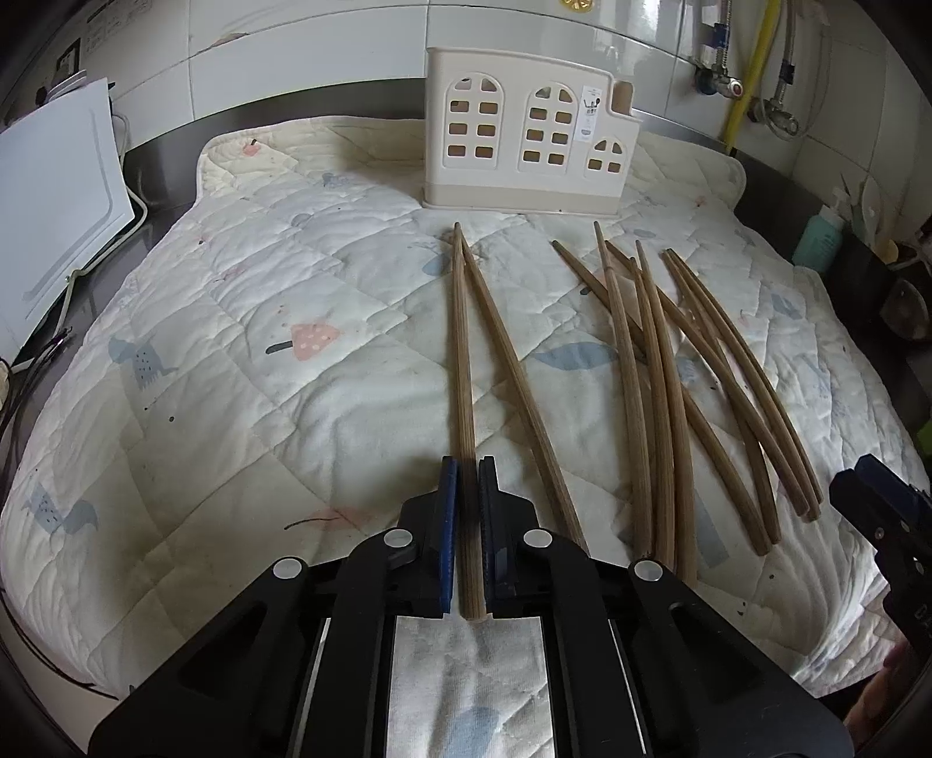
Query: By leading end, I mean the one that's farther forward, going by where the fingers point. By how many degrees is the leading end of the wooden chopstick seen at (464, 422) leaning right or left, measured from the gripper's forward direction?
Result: 3 degrees left
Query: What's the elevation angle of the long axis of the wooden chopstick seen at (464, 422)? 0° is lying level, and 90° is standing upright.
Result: 0 degrees
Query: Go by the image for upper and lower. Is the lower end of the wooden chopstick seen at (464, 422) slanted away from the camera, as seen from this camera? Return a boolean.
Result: false
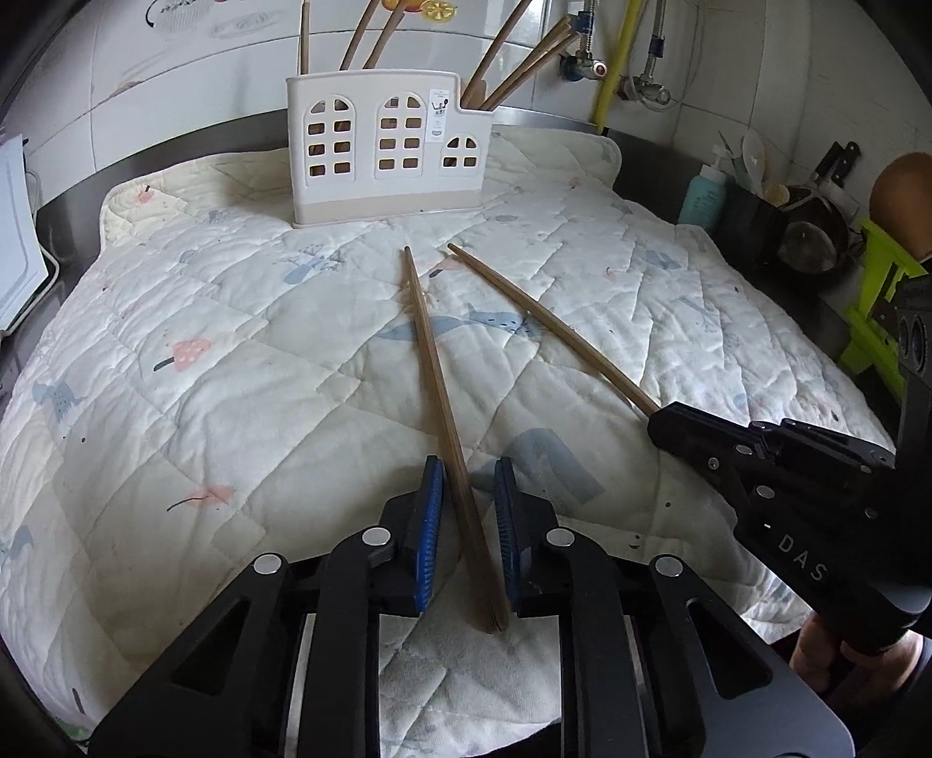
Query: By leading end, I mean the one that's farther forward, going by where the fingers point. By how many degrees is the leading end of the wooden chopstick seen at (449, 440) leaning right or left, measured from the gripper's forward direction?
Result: 15 degrees left
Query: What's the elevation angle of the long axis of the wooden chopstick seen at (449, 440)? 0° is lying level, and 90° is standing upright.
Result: 0 degrees
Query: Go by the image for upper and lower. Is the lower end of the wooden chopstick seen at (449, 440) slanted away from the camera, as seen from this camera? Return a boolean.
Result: false
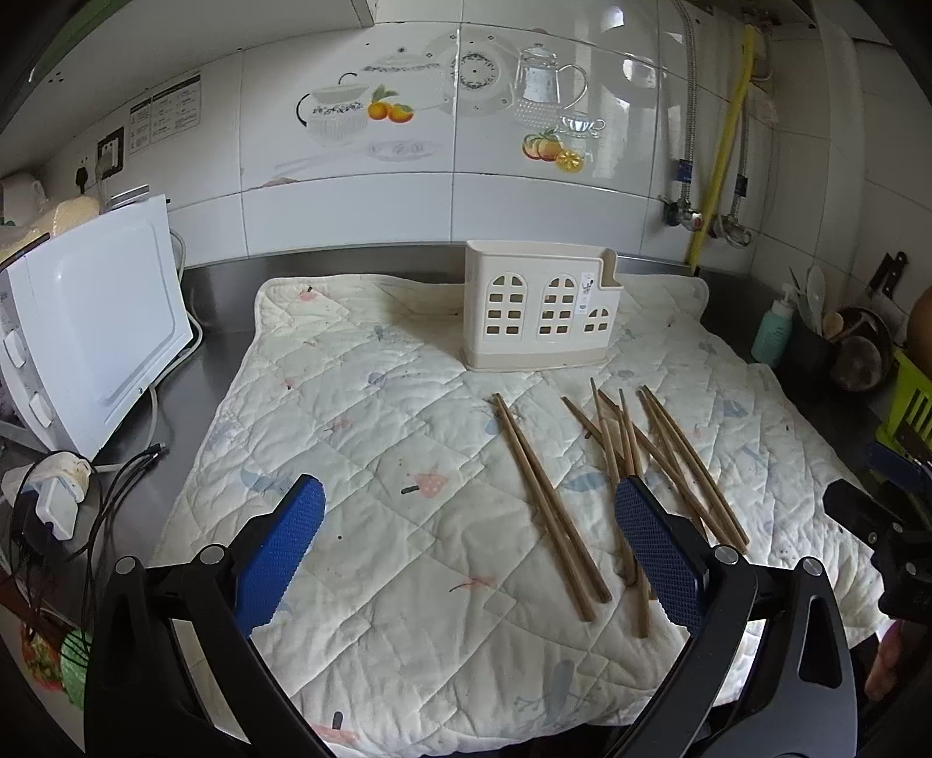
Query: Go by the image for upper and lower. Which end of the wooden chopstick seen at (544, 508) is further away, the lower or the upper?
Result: upper
